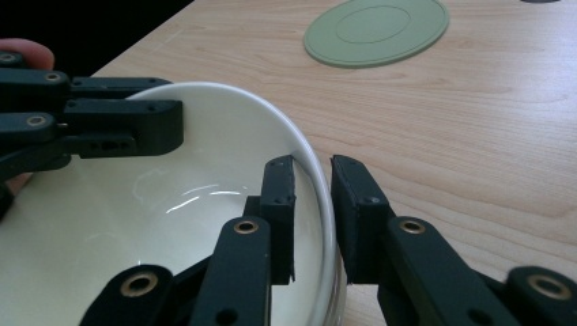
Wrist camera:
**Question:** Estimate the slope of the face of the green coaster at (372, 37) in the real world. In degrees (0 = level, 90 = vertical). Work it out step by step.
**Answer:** Normal (right, down, forward): x=-0.26, y=-0.62, z=-0.74
Up: x=-0.27, y=-0.62, z=-0.74
Result: 0°.

